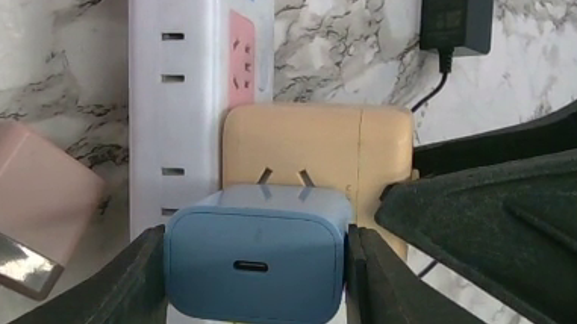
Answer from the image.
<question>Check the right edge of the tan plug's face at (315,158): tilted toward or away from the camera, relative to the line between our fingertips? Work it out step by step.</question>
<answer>Normal (right, down, forward): (-0.16, 0.03, -0.99)
Line between the fingertips: (1.00, 0.00, 0.00)
Result: Toward.</answer>
